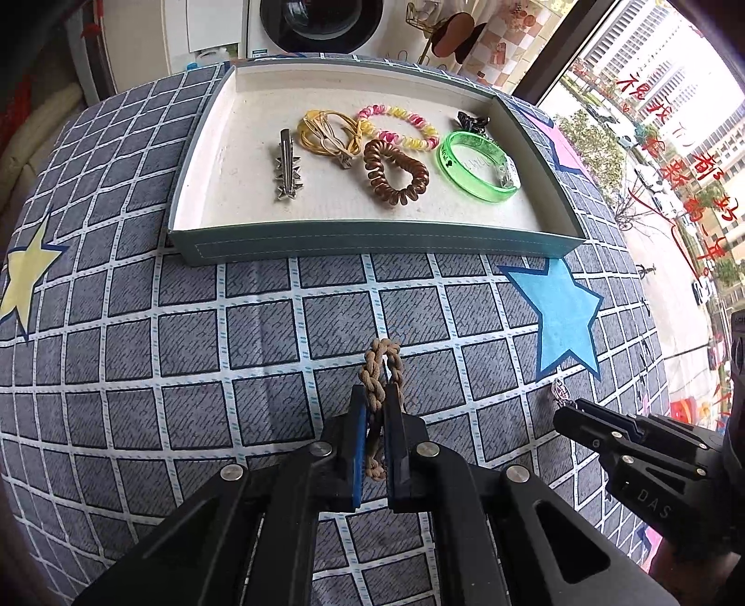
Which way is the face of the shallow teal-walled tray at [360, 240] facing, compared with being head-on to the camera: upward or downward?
downward
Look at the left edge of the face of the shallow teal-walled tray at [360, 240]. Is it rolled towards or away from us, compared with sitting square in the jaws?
towards us
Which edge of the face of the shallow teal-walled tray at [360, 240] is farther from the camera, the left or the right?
the right edge
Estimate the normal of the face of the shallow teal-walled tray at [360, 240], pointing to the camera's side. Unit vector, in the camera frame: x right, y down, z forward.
x=0.15, y=0.95, z=-0.28
